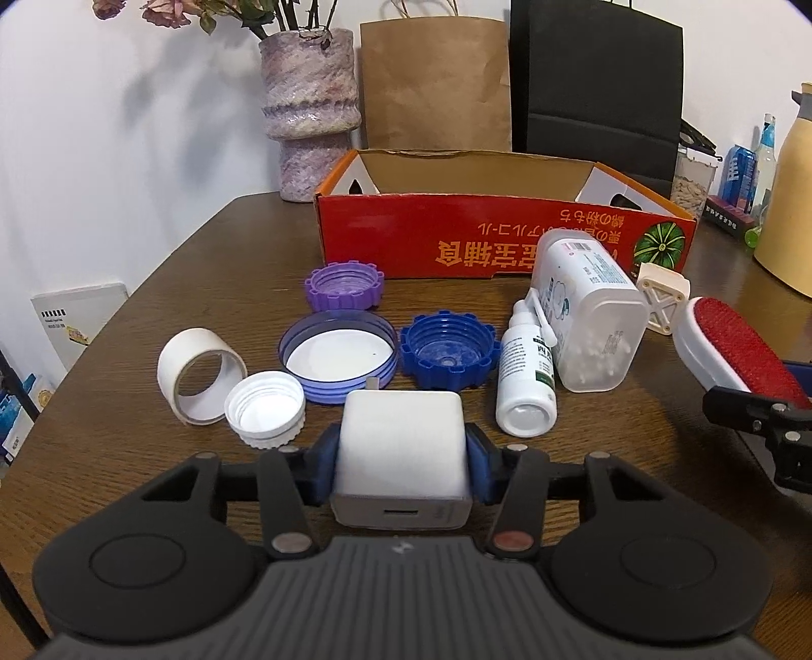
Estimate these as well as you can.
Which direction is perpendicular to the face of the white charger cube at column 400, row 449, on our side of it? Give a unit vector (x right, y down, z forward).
(-0.03, -0.76, -0.65)
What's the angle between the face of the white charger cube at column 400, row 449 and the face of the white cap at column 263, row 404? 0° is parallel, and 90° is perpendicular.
4°
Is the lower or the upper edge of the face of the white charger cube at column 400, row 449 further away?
upper
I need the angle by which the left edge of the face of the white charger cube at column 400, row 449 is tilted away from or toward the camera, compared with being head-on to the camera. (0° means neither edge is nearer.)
3° away
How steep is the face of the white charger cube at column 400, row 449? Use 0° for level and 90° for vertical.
4°
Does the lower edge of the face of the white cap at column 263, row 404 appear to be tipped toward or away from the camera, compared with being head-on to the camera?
toward
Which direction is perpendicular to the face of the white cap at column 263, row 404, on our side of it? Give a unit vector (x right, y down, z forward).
(0.04, -0.76, -0.65)
